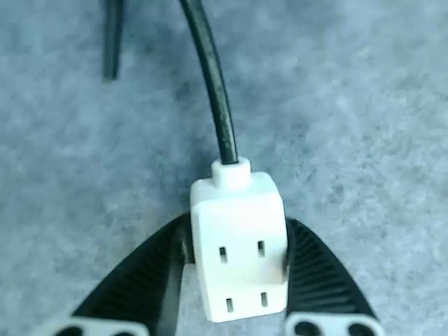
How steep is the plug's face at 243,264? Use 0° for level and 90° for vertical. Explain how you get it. Normal (right, down, forward): [0.09, 0.32, -0.94]
Up: [0.04, 0.31, -0.95]
Result: 3°
